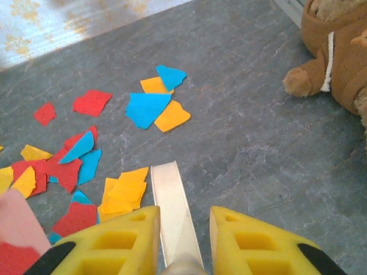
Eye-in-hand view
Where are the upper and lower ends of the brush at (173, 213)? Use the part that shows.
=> (163, 164) and (186, 270)
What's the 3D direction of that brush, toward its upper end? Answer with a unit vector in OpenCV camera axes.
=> x=-0.24, y=-0.85, z=0.47
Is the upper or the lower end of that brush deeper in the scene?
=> Upper
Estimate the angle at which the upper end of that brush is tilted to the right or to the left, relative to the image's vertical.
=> Left by 12°
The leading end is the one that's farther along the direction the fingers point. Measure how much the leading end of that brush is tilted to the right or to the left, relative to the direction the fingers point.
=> Left by 16°
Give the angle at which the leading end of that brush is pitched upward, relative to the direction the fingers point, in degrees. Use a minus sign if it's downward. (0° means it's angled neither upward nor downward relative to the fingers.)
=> 33
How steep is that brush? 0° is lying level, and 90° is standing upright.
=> 3°
